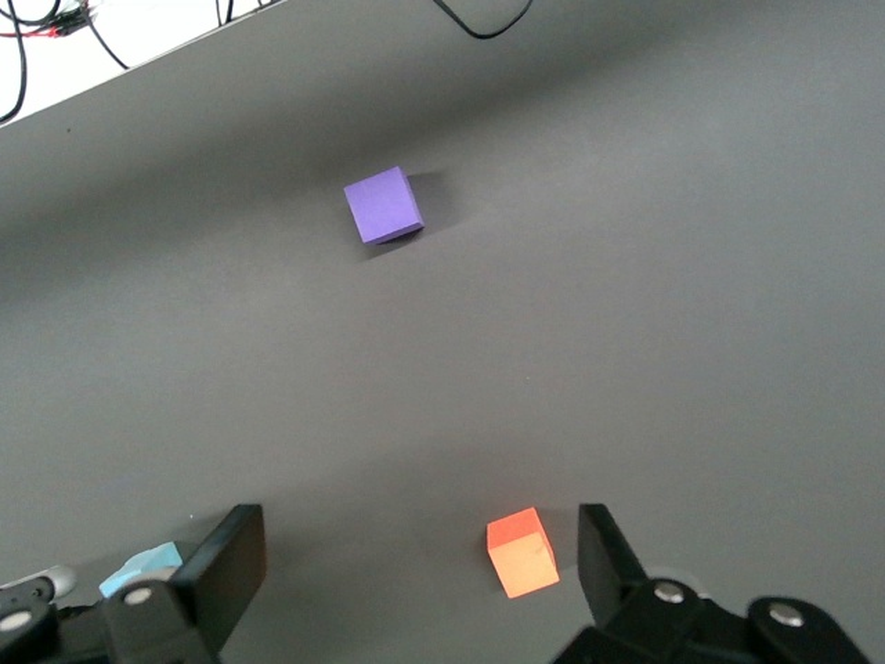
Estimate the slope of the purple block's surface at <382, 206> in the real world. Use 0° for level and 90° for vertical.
0 degrees

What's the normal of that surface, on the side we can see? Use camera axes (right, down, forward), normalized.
x=-0.07, y=0.12, z=-0.99

